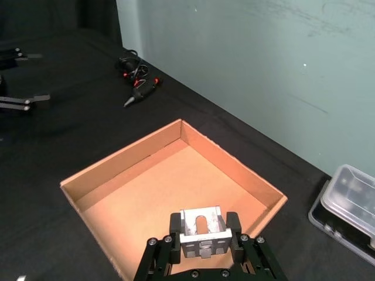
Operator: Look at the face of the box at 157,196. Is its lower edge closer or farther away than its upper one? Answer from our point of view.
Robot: closer
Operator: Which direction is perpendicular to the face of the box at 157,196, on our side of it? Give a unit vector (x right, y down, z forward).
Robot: x=0.09, y=-0.72, z=-0.69
